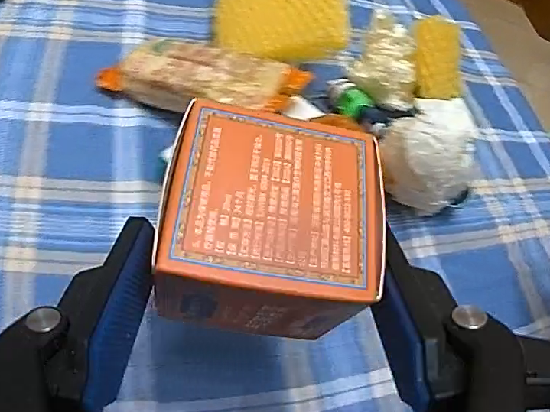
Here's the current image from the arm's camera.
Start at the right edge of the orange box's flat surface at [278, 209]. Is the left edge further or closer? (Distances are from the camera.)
Closer
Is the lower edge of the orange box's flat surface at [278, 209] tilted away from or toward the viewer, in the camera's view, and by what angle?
24 degrees toward
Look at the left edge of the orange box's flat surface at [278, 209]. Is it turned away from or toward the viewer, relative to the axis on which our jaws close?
Toward
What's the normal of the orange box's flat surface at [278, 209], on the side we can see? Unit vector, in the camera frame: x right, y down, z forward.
(0.25, -0.40, -0.88)
